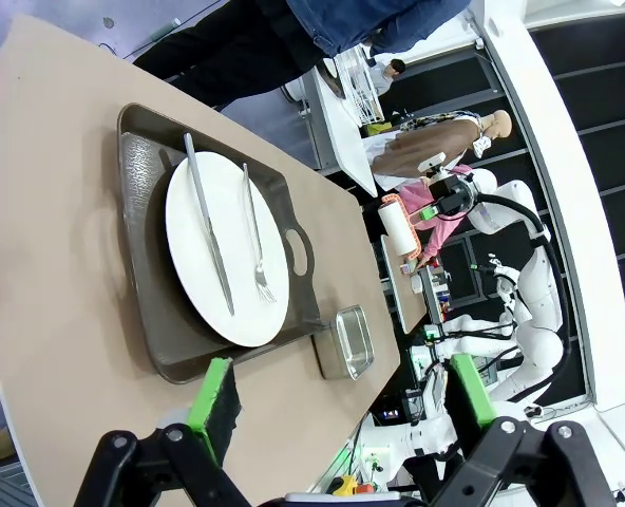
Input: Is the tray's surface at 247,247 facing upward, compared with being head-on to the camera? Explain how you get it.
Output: Normal (right, down, forward): x=0.85, y=-0.28, z=-0.44
Result: yes
